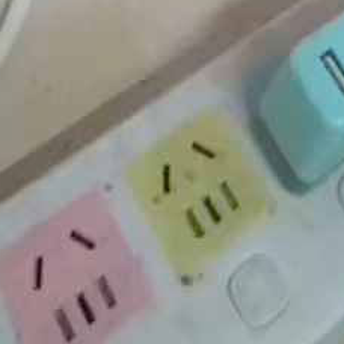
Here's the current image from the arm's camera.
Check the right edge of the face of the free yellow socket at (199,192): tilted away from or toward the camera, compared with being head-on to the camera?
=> away from the camera
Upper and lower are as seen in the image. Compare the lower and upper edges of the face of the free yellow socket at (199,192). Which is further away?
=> the upper edge
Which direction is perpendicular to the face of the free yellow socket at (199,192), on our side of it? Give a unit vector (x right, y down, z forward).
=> [0.13, -0.41, -0.90]
